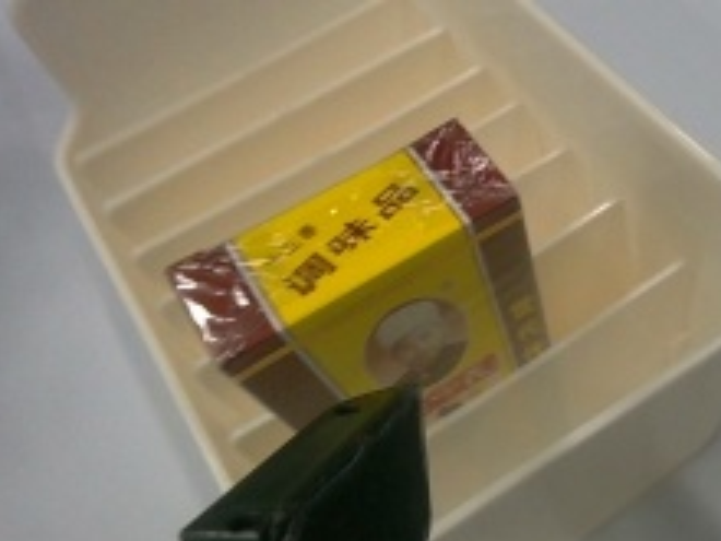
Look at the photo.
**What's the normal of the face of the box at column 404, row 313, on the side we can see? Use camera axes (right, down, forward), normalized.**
x=0.41, y=0.62, z=-0.66

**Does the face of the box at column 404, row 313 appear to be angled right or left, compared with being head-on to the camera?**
right

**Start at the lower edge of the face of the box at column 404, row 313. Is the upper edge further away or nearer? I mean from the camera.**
nearer

